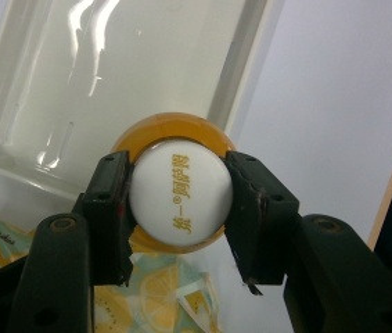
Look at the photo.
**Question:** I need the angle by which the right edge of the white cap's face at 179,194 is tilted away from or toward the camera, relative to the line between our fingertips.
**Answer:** toward by 3 degrees

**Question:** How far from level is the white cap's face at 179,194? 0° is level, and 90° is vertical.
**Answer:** 2 degrees

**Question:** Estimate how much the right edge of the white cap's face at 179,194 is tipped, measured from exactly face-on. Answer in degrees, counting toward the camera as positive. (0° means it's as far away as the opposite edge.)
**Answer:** -3

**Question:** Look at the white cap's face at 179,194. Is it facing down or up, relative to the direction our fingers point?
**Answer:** up

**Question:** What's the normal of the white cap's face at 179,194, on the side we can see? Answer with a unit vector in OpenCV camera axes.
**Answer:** [0.10, 0.00, -0.99]

